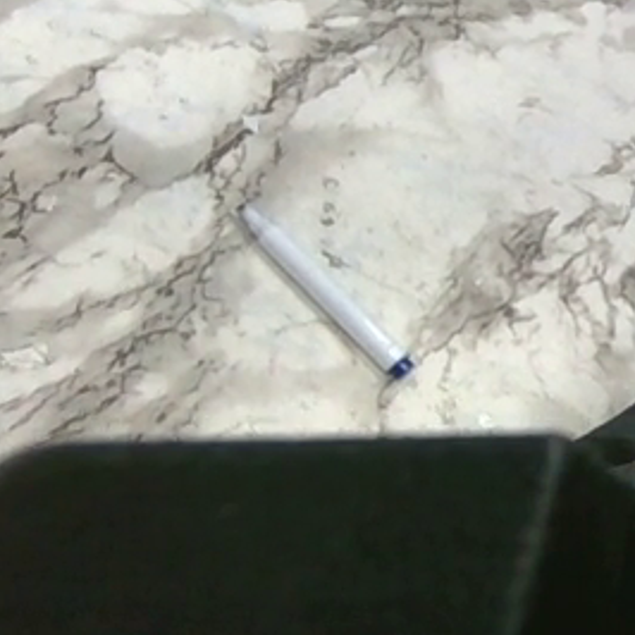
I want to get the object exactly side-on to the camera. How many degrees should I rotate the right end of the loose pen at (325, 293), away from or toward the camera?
Turn it away from the camera by 12°.
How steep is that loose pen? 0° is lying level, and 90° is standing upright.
1°.
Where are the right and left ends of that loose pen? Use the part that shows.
(407, 374) and (241, 209)
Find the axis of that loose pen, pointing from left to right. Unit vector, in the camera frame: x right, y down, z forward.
x=0.66, y=0.73, z=-0.19
